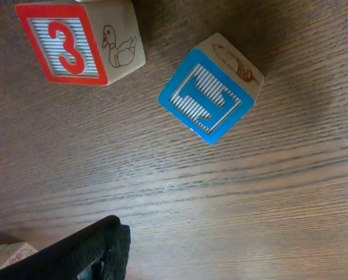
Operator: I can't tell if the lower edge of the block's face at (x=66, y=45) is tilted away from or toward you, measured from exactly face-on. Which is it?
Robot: away
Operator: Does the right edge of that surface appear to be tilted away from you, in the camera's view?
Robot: no
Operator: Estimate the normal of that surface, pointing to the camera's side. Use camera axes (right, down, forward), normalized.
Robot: x=-0.40, y=0.54, z=-0.74
